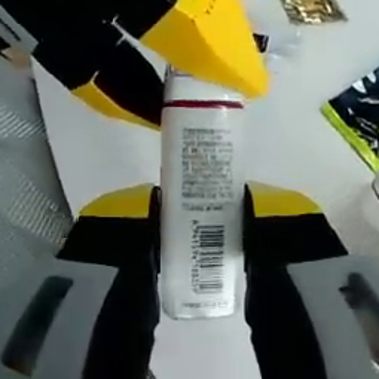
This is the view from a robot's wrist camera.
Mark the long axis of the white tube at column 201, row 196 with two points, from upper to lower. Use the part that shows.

column 206, row 71 and column 197, row 319

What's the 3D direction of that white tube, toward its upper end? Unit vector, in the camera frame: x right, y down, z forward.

x=0.04, y=-0.99, z=-0.14

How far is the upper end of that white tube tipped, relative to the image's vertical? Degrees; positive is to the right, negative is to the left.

2

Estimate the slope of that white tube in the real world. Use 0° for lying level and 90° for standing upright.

27°

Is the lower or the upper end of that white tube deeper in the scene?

Lower

